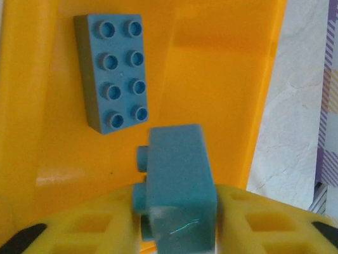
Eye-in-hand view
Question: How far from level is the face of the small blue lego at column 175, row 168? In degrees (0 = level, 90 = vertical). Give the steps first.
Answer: Normal (right, down, forward): x=-0.05, y=-0.78, z=-0.62
Up: x=0.63, y=0.27, z=-0.72
Result: 78 degrees.

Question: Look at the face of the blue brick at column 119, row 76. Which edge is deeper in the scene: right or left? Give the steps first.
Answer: Normal (right, down, forward): x=0.56, y=0.29, z=-0.78
Result: The right edge.

